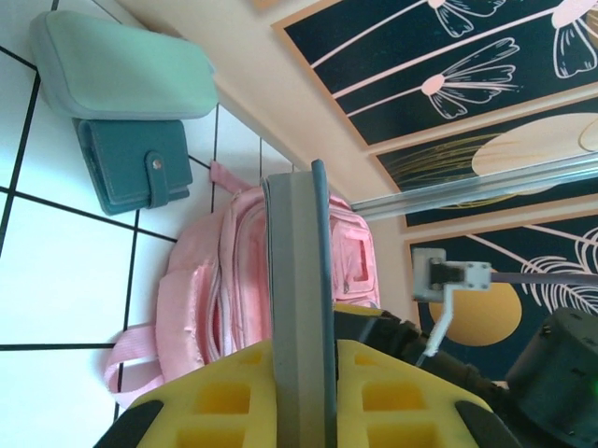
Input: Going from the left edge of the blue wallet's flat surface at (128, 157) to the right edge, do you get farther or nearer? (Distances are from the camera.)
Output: farther
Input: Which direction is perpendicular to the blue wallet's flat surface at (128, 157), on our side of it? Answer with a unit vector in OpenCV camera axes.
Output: (0.88, -0.10, -0.46)
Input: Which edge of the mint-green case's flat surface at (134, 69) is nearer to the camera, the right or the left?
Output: the left edge
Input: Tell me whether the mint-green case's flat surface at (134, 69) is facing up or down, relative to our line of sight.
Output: up
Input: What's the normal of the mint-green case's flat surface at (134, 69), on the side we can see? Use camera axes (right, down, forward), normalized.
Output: (0.87, -0.16, -0.46)
